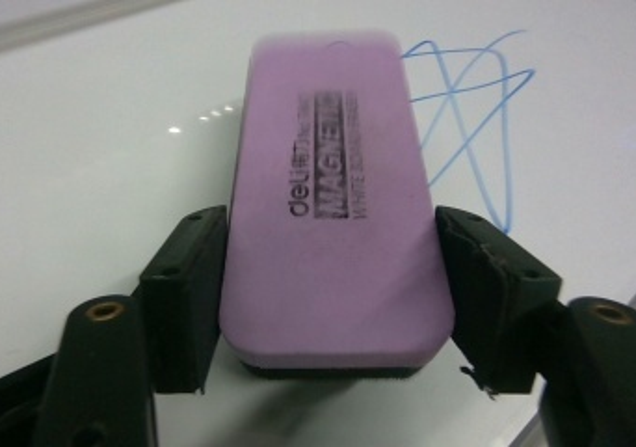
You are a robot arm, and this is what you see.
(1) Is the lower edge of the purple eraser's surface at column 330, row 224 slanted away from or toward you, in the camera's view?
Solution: toward
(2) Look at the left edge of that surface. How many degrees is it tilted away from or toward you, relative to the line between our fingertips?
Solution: 0 degrees
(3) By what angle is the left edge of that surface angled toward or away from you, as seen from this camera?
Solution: 5 degrees toward
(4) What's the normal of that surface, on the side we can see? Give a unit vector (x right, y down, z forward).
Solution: x=0.05, y=-0.47, z=-0.88
